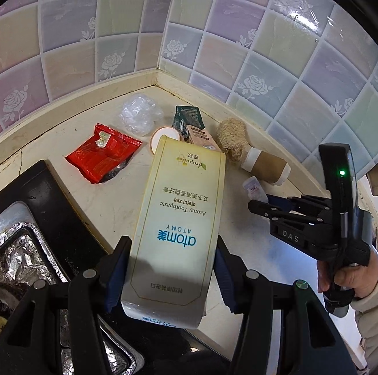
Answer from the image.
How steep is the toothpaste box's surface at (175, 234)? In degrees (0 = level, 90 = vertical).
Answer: 15°
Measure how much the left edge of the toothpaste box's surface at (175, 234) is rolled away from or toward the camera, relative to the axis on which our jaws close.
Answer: toward the camera by 4°
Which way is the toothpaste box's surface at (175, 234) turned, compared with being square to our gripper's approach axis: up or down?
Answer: up
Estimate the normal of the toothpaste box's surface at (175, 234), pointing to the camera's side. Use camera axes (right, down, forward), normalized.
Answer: [0.20, -0.34, -0.92]
